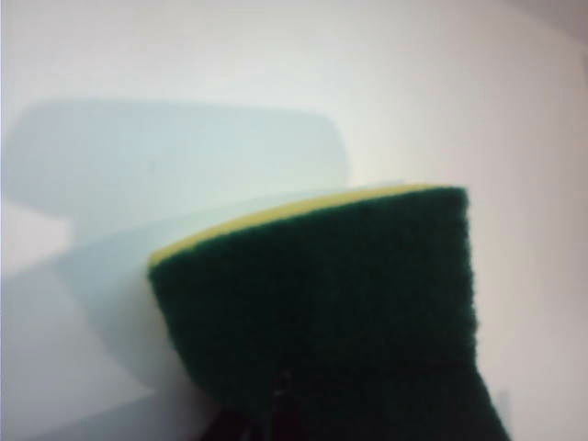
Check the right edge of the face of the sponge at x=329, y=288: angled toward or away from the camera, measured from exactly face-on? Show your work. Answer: Normal (right, down, forward): (0.33, -0.12, -0.94)
Result: away
